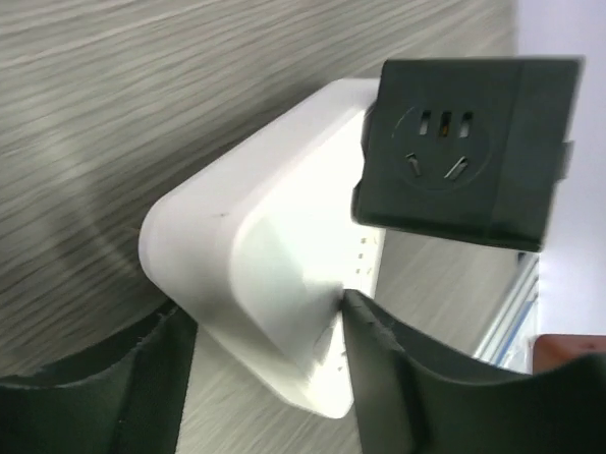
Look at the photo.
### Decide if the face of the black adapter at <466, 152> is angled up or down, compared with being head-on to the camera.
up

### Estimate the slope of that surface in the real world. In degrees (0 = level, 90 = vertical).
73 deg

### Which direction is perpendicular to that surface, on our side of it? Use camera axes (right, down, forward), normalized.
[-0.42, -0.07, -0.90]

